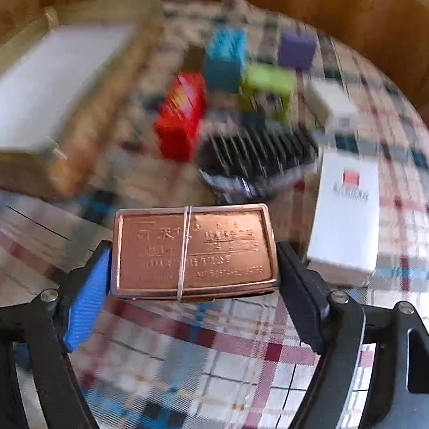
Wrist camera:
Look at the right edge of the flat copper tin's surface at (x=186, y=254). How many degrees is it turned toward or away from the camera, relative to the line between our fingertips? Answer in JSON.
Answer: {"direction": "toward", "degrees": 1}
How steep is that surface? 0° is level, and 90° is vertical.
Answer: 3 degrees
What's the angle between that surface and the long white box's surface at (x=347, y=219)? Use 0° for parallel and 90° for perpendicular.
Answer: 5 degrees
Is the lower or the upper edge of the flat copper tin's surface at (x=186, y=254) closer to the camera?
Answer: lower
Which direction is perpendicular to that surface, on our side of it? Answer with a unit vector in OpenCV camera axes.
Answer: x=0.06, y=-0.50, z=-0.86
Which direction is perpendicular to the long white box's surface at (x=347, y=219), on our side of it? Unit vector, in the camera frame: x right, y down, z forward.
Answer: x=-0.03, y=-0.48, z=-0.88
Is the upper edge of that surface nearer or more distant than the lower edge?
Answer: more distant
